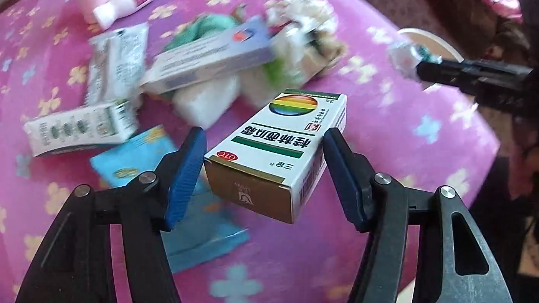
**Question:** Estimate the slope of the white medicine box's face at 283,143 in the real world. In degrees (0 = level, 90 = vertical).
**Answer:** 32°

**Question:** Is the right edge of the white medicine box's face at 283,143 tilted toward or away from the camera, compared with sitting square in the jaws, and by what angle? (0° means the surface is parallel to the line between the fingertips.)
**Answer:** 5° toward

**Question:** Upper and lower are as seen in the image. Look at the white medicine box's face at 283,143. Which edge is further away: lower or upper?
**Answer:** upper

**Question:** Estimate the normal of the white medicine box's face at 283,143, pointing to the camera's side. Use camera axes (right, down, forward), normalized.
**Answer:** [-0.08, -0.79, -0.61]

